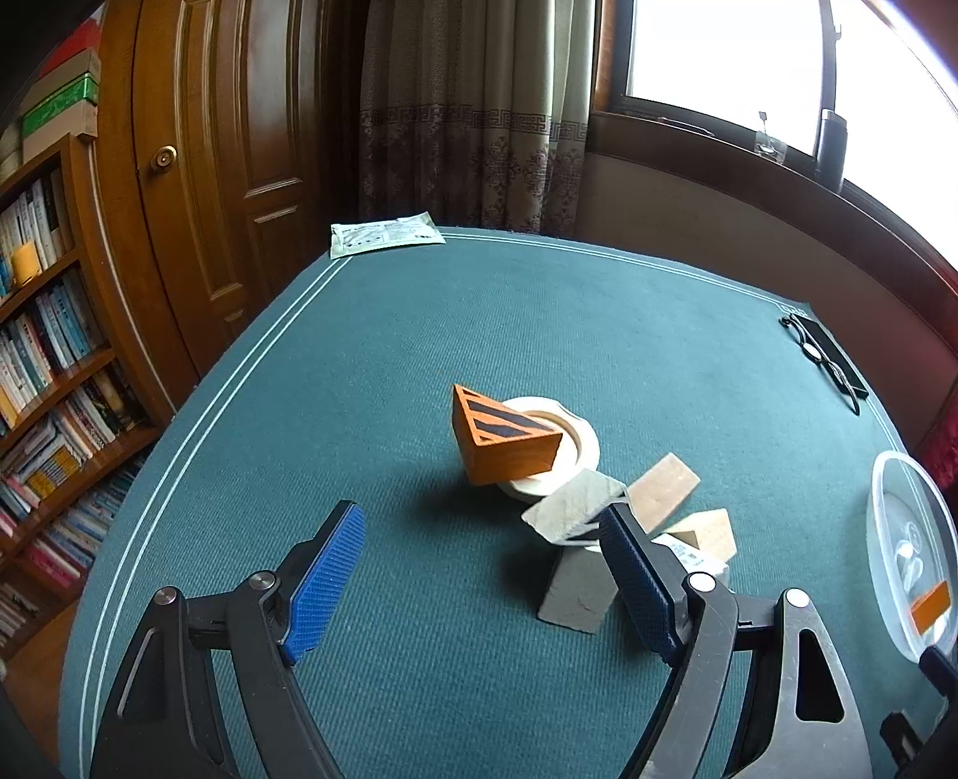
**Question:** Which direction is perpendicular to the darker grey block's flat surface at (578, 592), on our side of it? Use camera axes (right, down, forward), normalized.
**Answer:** [-0.21, -0.06, -0.98]

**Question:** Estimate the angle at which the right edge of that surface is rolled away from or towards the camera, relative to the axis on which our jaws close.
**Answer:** 12 degrees towards

